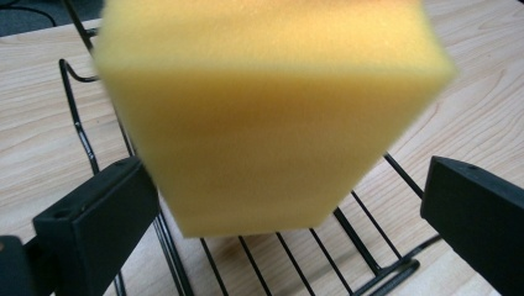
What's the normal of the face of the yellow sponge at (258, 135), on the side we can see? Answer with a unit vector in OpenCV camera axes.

(0.09, 0.84, -0.54)

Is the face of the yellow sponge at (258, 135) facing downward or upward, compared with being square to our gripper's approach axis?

downward

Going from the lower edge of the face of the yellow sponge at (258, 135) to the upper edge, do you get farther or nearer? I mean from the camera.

nearer

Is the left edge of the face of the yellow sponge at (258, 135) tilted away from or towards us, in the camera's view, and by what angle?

towards us by 8 degrees

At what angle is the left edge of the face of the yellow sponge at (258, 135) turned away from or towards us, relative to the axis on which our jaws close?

towards us by 5 degrees

